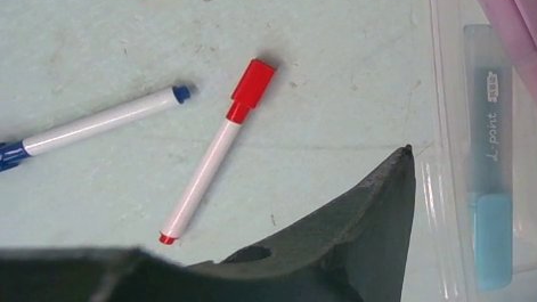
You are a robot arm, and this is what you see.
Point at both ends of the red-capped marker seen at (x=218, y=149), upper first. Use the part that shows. (x=266, y=63) and (x=166, y=244)
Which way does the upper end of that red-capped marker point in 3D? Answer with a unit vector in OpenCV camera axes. x=0.43, y=-0.86, z=-0.26
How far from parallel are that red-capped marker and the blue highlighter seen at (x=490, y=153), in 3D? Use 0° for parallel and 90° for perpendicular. 31 degrees
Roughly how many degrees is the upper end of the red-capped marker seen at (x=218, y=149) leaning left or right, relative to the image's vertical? 29 degrees right
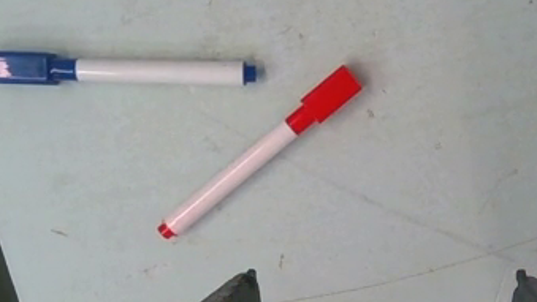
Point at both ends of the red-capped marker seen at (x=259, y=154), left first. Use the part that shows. (x=162, y=235) and (x=353, y=76)
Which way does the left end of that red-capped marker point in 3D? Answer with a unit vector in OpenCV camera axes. x=-0.75, y=0.64, z=0.17
